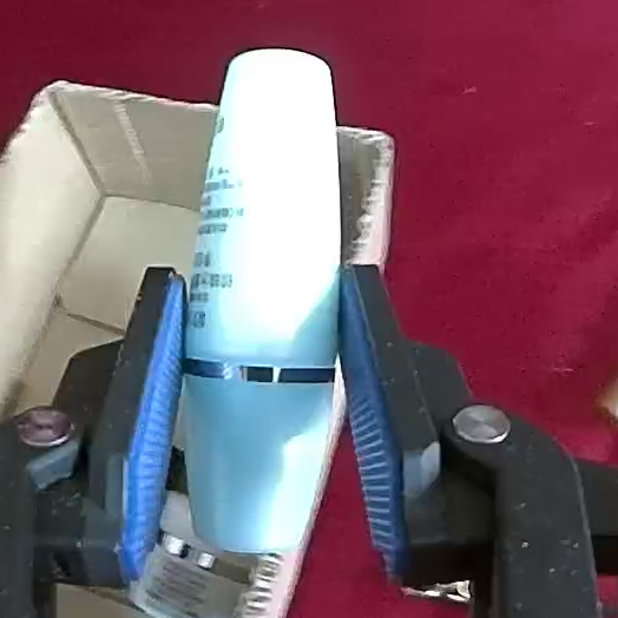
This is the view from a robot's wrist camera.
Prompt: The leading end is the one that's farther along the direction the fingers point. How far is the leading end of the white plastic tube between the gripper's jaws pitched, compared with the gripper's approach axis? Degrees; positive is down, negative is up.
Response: -60

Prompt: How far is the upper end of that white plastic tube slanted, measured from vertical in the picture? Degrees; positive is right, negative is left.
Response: 4

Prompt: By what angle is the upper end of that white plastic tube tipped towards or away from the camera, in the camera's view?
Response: 0 deg

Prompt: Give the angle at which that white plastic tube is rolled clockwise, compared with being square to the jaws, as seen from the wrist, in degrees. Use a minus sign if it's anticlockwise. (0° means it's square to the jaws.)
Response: 4

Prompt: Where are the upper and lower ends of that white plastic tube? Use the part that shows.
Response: (278, 49) and (245, 553)

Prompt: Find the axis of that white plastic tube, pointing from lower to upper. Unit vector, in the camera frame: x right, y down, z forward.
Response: [0.06, -1.00, -0.01]

